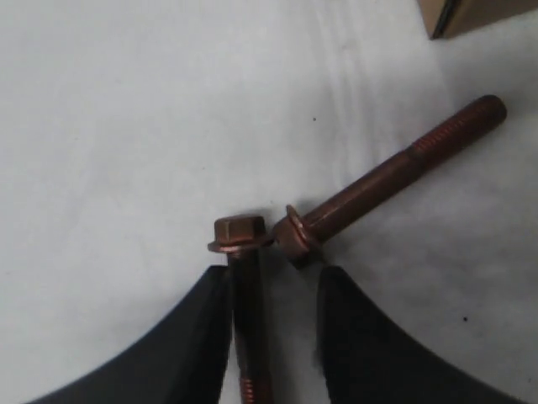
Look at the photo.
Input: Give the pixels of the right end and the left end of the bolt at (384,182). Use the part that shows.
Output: (503,103) and (282,250)
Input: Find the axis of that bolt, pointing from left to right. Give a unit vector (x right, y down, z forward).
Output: (0.83, -0.56, -0.06)
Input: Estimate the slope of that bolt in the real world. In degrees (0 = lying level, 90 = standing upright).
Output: 6 degrees
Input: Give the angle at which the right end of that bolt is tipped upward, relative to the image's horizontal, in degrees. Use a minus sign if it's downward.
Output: 34
